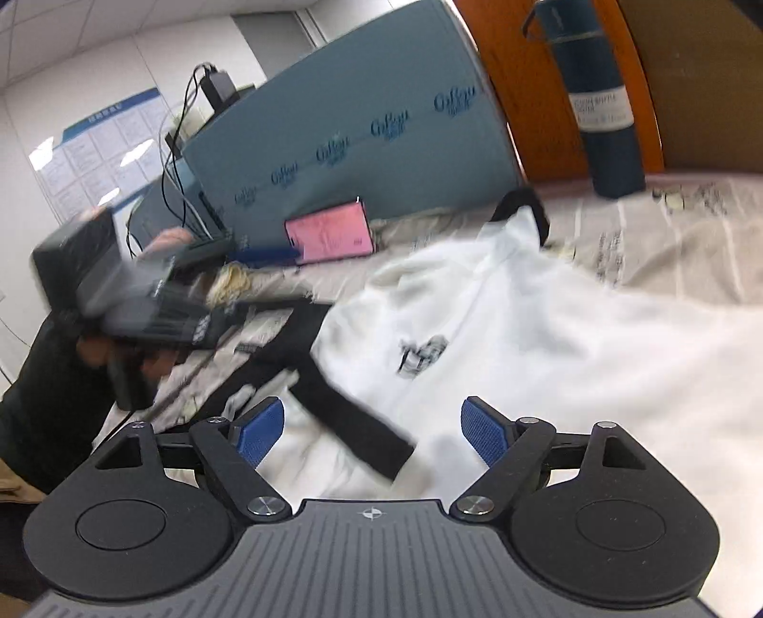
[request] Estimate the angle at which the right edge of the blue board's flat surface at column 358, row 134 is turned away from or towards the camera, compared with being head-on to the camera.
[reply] Towards by 18°.
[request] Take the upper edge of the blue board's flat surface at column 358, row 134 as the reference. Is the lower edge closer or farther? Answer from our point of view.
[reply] Farther.
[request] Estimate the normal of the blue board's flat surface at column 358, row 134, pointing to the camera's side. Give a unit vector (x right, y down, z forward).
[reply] x=-0.25, y=0.59, z=-0.77
